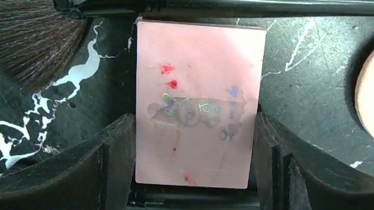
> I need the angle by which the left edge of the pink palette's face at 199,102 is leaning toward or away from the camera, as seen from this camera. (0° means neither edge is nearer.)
1 degree away
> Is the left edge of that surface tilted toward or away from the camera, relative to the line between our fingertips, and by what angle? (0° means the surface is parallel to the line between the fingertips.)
0 degrees
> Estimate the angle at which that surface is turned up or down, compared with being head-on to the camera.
19 degrees down
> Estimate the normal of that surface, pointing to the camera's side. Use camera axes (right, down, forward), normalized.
[-0.05, 0.33, -0.94]
